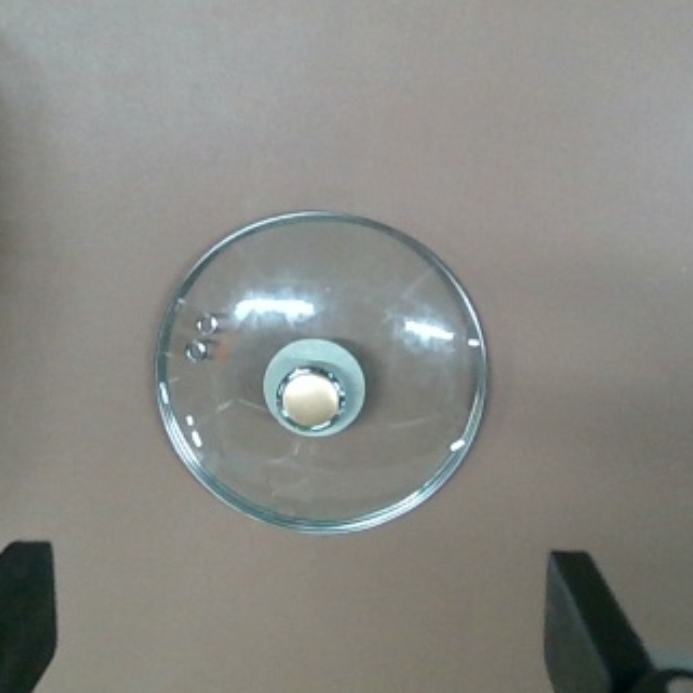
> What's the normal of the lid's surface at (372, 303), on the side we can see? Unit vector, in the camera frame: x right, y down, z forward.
x=-0.03, y=0.23, z=-0.97
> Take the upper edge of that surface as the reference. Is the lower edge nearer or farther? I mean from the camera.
Farther.
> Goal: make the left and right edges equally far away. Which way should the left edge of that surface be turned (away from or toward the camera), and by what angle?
0 deg.
